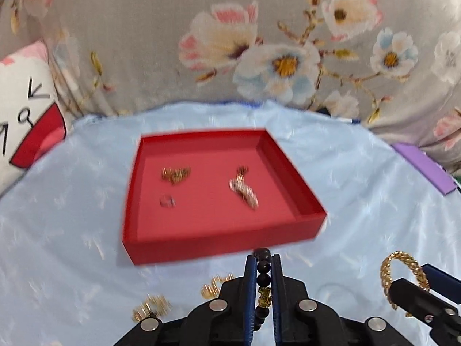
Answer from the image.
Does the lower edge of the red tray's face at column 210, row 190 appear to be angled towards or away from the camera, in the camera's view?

towards

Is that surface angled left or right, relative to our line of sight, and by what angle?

right by 1°

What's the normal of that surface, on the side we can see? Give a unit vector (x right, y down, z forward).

(0.08, -0.80, -0.60)

